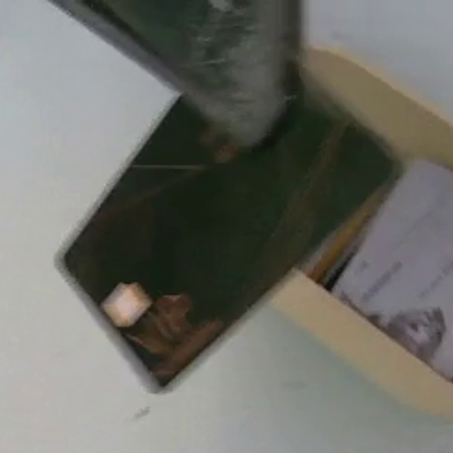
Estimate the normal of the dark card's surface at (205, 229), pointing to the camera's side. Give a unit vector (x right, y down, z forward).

x=-0.46, y=-0.04, z=-0.89

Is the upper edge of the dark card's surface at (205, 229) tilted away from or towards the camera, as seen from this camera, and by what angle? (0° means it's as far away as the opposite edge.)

Away by 3°.

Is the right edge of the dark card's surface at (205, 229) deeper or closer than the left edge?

Closer.

